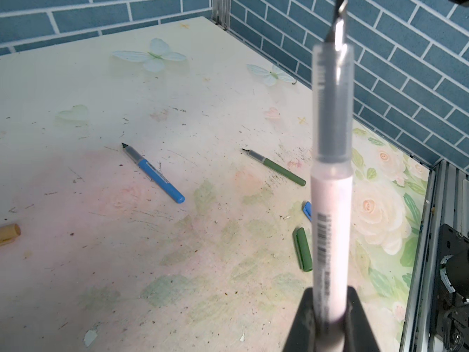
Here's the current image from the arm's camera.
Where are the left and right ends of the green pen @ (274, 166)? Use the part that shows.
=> (242, 148) and (305, 184)
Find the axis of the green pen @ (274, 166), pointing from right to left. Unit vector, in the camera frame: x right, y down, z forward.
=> [-0.83, -0.48, 0.29]
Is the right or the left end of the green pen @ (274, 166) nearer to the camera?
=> Right
